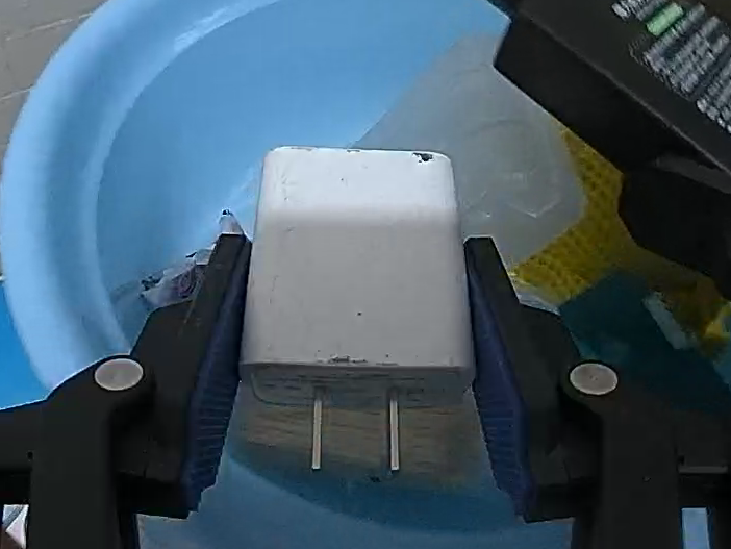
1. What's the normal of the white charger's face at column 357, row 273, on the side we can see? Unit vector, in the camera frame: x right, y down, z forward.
x=0.07, y=-0.45, z=-0.89
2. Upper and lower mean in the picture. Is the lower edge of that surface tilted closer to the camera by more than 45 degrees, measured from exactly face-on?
No.
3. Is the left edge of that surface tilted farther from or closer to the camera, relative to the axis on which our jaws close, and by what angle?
Closer by 2 degrees.
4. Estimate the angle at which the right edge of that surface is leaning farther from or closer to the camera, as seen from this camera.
Farther by 4 degrees.
